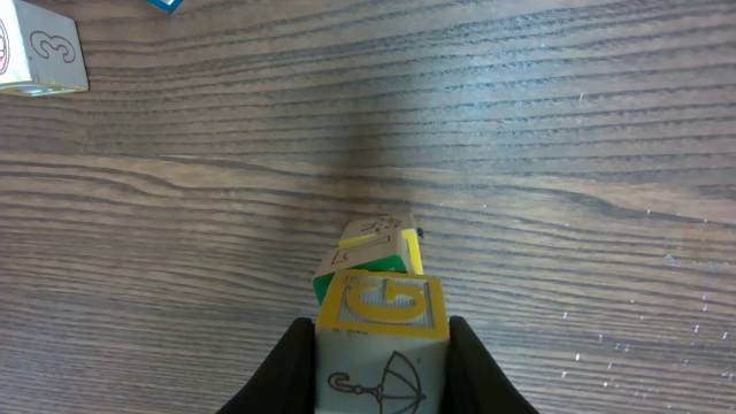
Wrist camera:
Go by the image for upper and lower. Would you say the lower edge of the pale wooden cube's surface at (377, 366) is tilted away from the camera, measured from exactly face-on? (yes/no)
yes

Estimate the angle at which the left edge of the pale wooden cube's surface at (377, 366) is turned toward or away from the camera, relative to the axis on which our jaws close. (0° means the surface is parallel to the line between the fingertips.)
3° away

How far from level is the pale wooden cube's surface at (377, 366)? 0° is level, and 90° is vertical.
2°

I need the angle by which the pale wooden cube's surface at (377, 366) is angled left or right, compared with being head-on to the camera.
3° left

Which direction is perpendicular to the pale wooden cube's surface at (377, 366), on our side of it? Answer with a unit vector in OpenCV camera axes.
x=-0.06, y=0.21, z=-0.98

